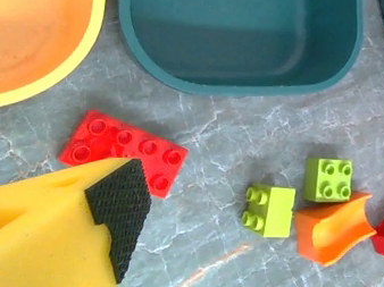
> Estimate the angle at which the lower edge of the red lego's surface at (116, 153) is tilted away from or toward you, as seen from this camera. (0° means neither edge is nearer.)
away by 3°
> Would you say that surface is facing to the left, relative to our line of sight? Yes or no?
no
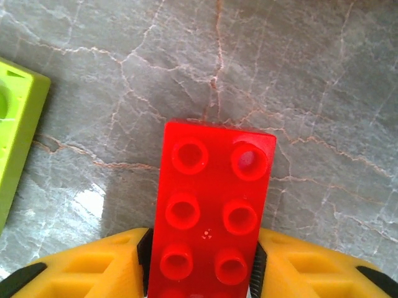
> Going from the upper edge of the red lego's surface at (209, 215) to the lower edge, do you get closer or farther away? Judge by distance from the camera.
farther away
